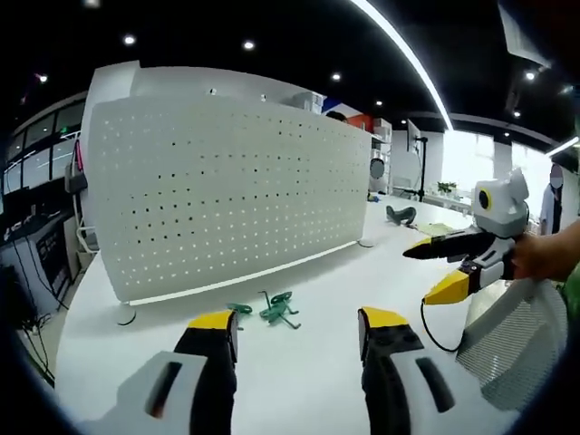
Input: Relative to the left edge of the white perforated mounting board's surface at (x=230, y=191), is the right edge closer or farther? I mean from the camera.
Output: farther
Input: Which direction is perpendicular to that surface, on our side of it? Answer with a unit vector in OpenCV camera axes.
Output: (0.58, 0.24, -0.78)
